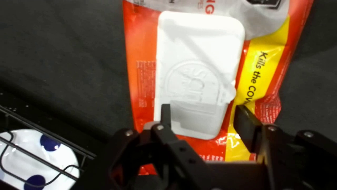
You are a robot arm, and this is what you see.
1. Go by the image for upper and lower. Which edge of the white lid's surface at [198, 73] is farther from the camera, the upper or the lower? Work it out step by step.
Normal (right, down, forward): x=-0.17, y=0.40, z=-0.90
Result: the lower edge
